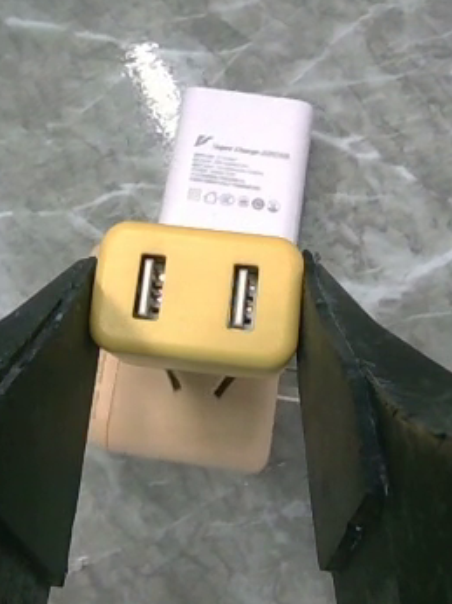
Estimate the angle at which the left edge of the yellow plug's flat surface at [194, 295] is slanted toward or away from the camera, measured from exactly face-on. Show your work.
Normal (right, down, forward): x=-0.01, y=-0.14, z=-0.99
Result: Away by 3 degrees
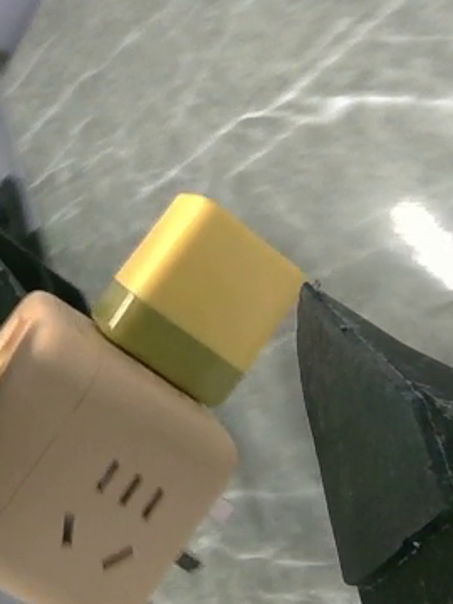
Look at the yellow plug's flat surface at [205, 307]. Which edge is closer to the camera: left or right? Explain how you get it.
Normal (right, down, forward): x=0.43, y=-0.06, z=-0.90
Result: Left
